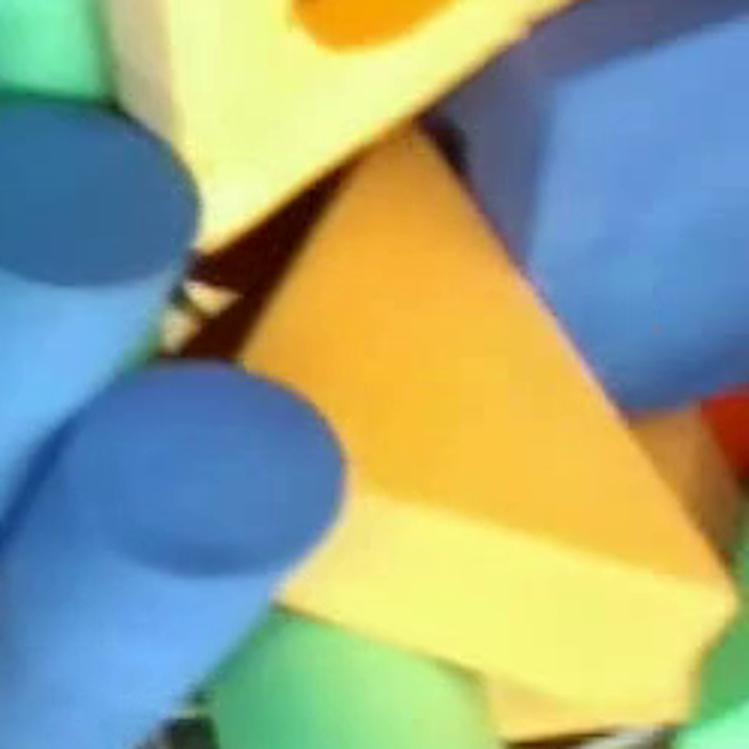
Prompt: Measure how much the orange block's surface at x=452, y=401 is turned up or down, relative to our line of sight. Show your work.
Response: Normal (right, down, forward): x=0.26, y=-0.61, z=-0.75
Result: 39° up.

